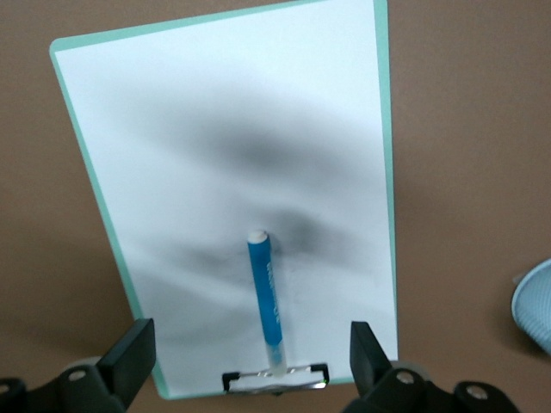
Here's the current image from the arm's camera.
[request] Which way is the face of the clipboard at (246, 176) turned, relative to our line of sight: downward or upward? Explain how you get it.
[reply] Normal (right, down, forward): [-0.02, 0.30, -0.95]
Result: Down.
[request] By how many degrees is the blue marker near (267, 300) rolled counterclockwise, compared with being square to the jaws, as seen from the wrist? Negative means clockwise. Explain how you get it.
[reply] Ends: lower (279, 376); upper (256, 230)
Axis, upper to lower (right, down, forward): [0.12, 0.93, 0.34]
Fingers: [0.00, -0.11, 0.99]
Result: 6
